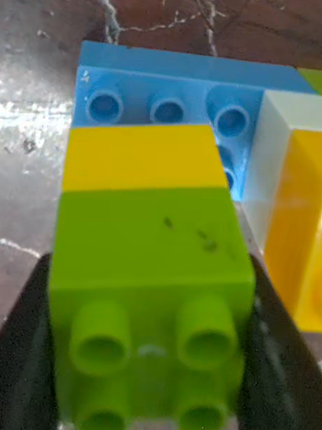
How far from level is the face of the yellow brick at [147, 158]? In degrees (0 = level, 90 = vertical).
82 deg.
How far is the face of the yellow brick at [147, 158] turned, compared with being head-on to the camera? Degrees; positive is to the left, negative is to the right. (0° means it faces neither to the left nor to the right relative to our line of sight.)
1
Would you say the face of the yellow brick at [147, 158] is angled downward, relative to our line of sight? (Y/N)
N
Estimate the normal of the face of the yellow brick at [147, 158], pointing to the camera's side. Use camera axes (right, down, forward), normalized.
x=0.00, y=-0.71, z=-0.70
